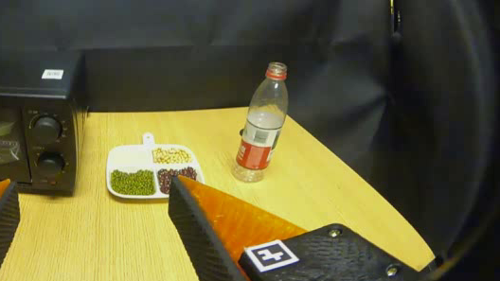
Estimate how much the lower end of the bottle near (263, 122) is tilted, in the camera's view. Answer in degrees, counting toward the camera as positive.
-21
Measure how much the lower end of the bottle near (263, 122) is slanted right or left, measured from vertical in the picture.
14 degrees left.
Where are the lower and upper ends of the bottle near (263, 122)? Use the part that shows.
(245, 181) and (276, 62)
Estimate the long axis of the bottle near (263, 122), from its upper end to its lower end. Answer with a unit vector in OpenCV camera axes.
x=-0.20, y=0.89, z=0.41
